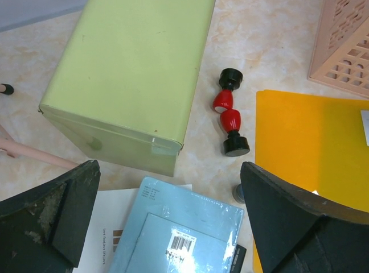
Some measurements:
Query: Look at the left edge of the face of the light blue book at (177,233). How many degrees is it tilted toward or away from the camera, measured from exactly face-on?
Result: Toward by 4°
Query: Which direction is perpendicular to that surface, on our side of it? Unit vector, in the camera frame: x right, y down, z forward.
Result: (0.09, -0.36, -0.93)
